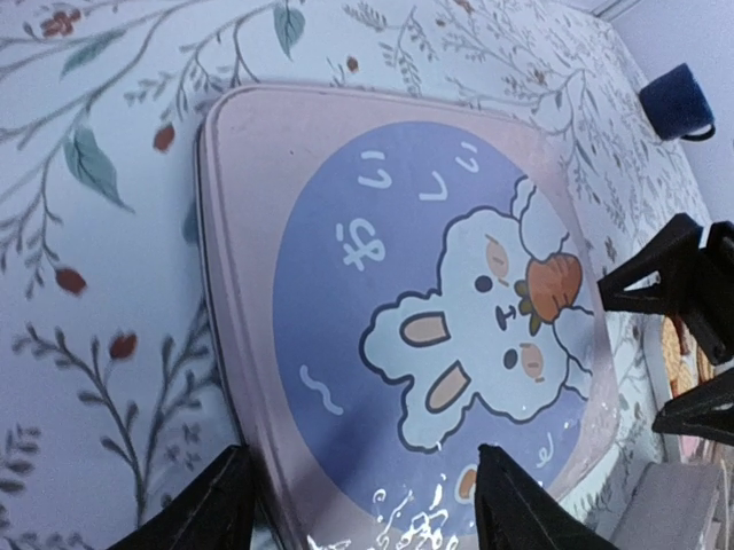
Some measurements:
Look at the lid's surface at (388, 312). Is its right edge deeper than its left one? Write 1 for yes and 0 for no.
1

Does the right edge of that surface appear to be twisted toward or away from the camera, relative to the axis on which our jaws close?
Away

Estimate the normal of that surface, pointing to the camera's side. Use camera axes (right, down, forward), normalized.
(0.48, -0.23, -0.85)

